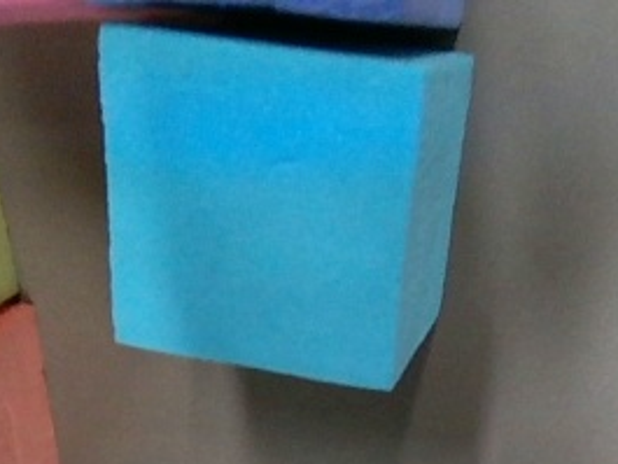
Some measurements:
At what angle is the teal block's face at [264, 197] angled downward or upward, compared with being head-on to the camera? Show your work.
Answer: Normal (right, down, forward): [-0.30, 0.18, -0.94]
Result: Down by 9 deg.
